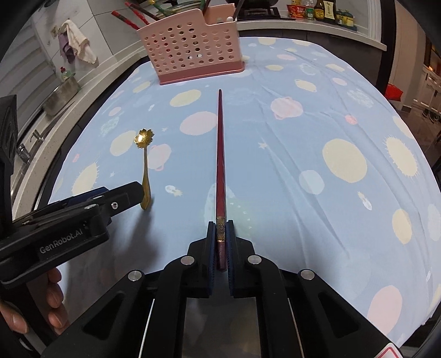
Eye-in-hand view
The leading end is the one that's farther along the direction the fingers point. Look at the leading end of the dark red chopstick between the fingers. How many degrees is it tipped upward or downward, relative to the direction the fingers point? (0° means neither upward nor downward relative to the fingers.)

Upward by 42 degrees.

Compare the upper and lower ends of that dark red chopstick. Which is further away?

The upper end.

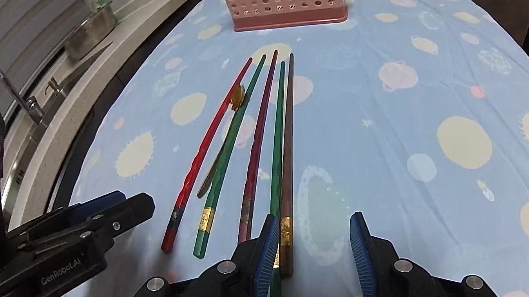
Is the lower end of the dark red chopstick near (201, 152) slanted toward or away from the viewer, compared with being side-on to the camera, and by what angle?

Toward the viewer by 30 degrees.

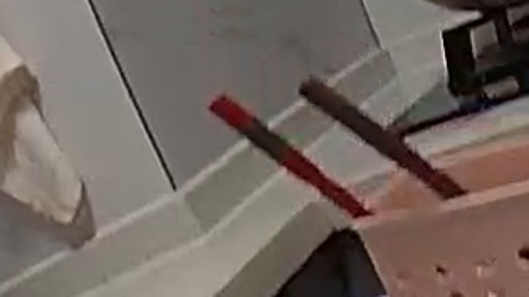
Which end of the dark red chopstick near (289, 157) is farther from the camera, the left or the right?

The right end.

